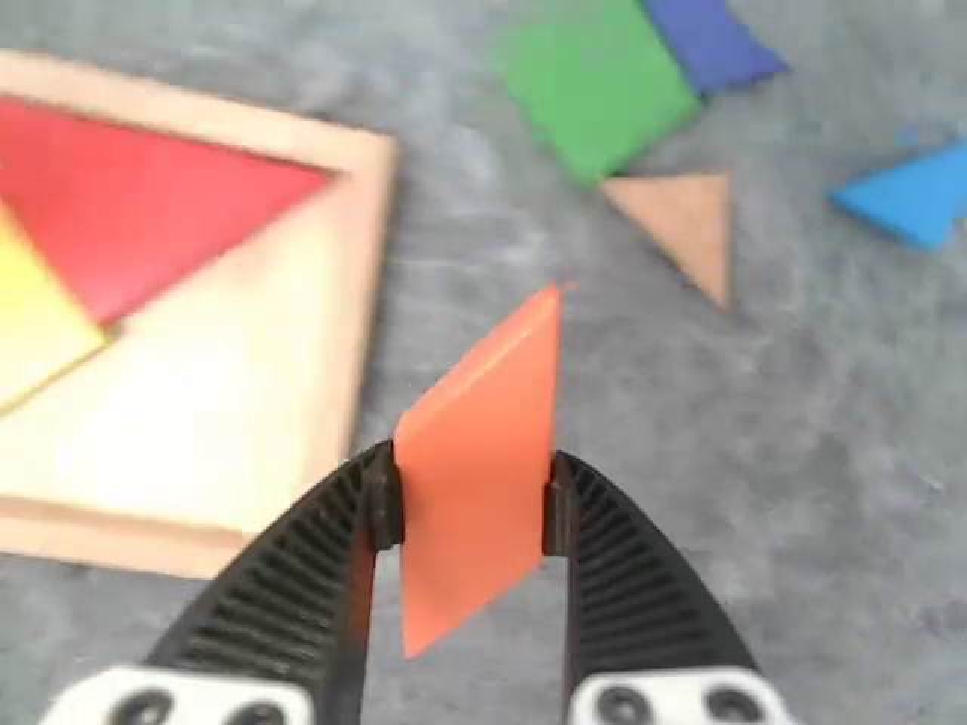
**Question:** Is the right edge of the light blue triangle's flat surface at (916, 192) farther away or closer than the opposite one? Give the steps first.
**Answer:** Normal (right, down, forward): (0.07, 0.12, -0.99)
Result: Farther away

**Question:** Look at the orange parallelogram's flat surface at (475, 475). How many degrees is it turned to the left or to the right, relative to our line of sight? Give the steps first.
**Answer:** Normal (right, down, forward): (-0.03, 0.40, -0.92)
Result: 3 deg to the left

